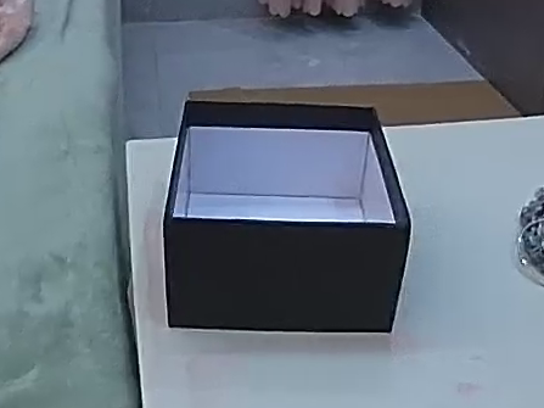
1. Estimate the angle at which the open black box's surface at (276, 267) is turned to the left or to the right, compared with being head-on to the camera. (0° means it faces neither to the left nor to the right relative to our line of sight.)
to the right by 2 deg
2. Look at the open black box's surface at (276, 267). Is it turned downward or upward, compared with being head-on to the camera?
downward
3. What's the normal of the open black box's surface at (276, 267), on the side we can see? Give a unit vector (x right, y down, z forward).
[0.02, 0.53, -0.85]
